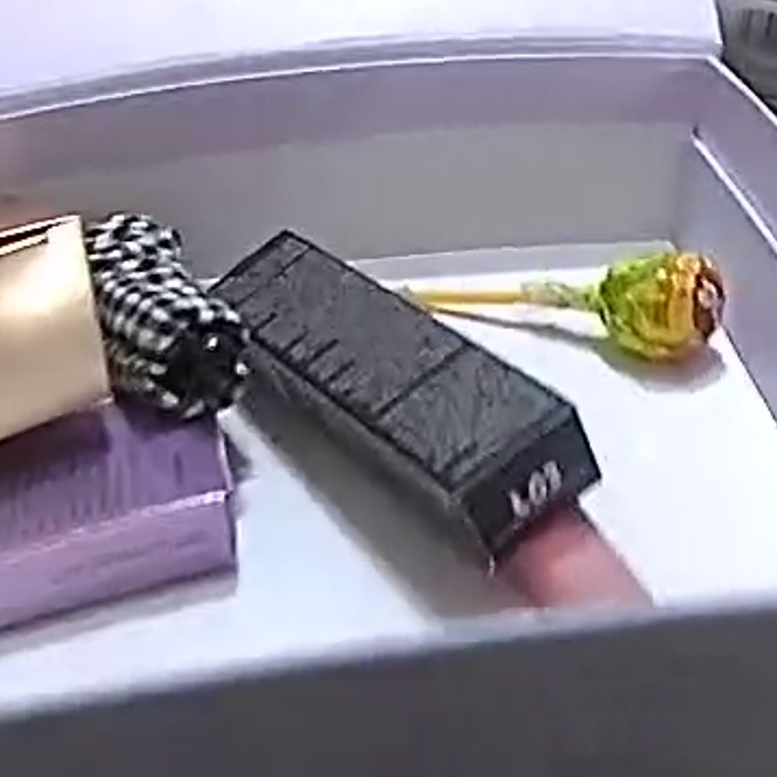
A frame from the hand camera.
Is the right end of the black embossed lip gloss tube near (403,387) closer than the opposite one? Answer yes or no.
yes
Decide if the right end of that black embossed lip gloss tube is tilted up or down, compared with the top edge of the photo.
down
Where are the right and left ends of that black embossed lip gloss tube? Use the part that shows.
(572,519) and (233,259)
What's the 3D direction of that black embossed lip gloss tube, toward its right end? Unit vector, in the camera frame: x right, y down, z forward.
(0.47, 0.38, -0.79)
